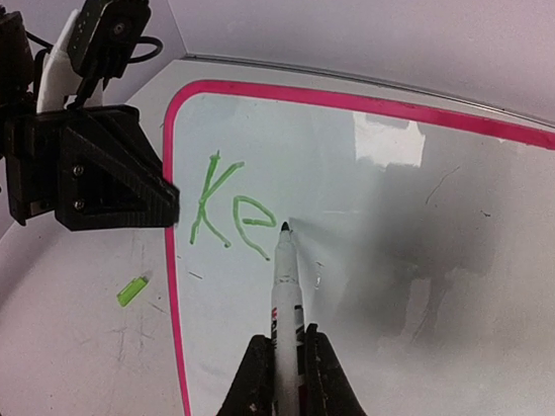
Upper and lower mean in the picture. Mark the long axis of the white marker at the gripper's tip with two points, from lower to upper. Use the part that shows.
(x=290, y=415) and (x=284, y=223)
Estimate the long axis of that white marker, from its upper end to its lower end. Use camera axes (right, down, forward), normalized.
(0.00, 0.45, -0.89)
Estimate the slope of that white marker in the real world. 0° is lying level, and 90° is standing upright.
26 degrees
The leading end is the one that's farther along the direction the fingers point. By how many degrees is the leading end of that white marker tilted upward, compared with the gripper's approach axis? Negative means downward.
-5
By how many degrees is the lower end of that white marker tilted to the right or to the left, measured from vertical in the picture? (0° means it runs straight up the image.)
2 degrees to the right
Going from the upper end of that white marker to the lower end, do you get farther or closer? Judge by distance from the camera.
closer
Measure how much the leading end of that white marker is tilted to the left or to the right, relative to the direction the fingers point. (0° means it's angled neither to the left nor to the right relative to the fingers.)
1 degree to the left
